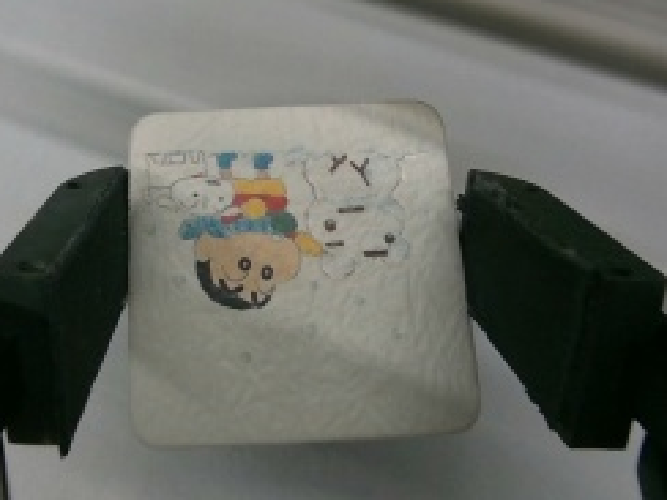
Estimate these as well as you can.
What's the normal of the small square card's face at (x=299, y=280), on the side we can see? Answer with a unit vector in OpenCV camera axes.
[0.12, -0.12, -0.99]
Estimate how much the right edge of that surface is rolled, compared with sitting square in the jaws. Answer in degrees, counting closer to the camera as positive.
2
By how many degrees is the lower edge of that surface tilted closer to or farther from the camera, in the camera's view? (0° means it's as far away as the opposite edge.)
Closer by 4°
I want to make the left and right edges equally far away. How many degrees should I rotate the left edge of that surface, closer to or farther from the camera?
Turn it farther from the camera by 4°
